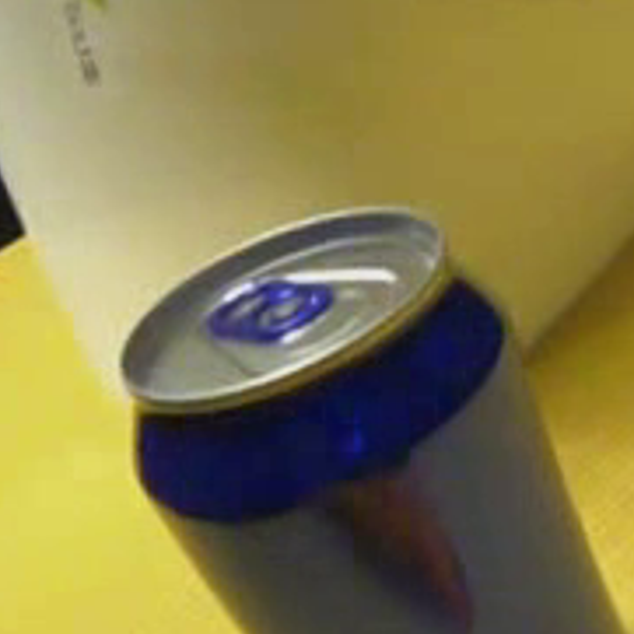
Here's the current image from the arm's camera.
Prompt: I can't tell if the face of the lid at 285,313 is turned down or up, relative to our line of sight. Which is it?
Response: up

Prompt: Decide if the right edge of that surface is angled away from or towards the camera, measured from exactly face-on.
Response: towards the camera

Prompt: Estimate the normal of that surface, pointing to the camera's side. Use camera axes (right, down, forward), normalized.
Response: (-0.35, -0.82, -0.45)

